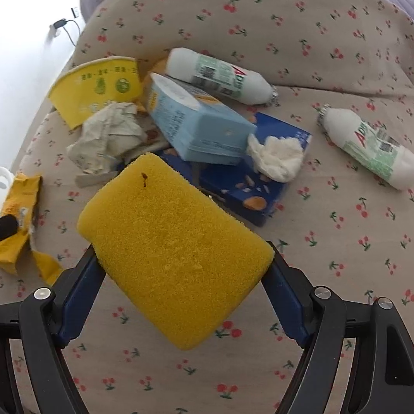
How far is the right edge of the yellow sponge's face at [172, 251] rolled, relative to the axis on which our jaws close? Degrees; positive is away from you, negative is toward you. -6
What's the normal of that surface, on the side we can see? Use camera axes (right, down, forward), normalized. x=0.00, y=-0.29, z=-0.96
